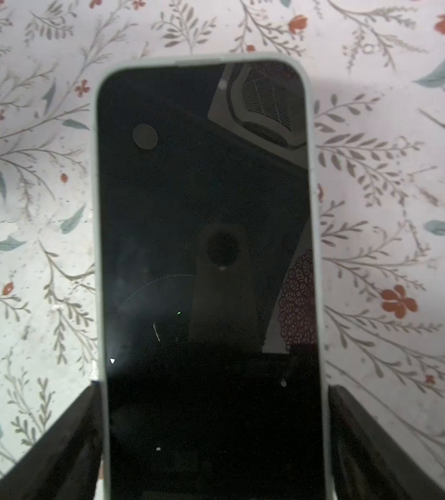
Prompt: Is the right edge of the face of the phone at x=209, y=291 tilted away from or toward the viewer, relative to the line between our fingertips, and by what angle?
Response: toward by 1 deg

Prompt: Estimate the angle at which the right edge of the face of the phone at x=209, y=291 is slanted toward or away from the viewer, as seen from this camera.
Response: toward by 2 deg

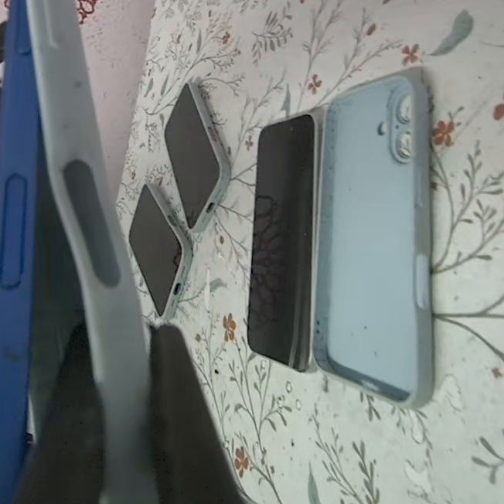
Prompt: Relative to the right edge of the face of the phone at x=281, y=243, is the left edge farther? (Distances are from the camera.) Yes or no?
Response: yes

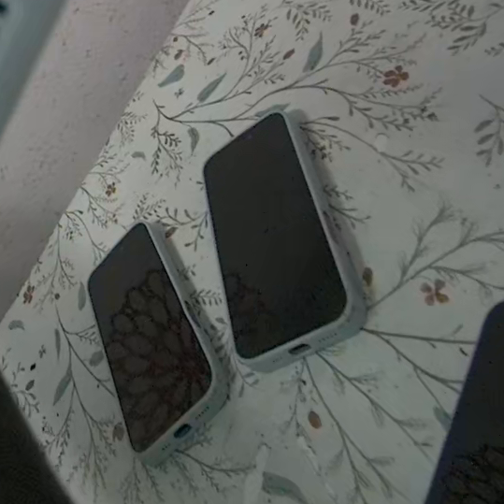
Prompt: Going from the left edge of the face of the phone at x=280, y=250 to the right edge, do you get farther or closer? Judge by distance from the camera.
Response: closer

